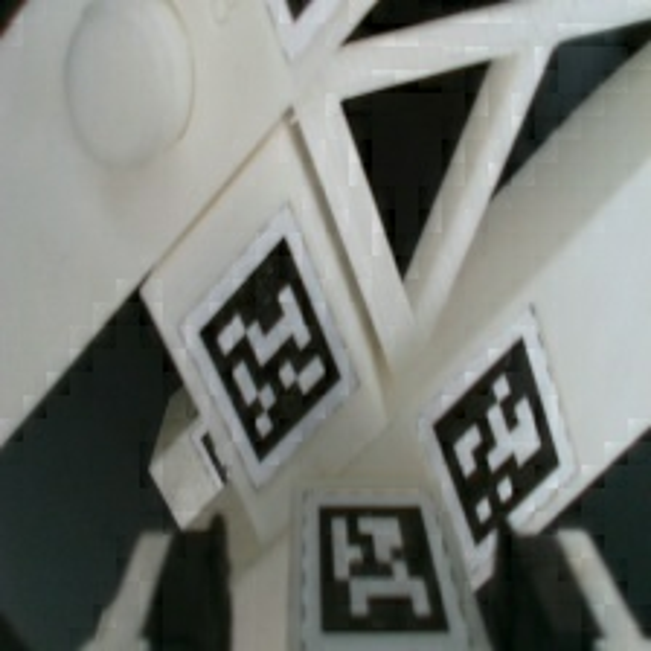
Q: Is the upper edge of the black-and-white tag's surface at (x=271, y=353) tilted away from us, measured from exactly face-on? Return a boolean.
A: False
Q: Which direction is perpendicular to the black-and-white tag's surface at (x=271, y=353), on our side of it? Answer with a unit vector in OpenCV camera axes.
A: [0.02, 0.37, -0.93]
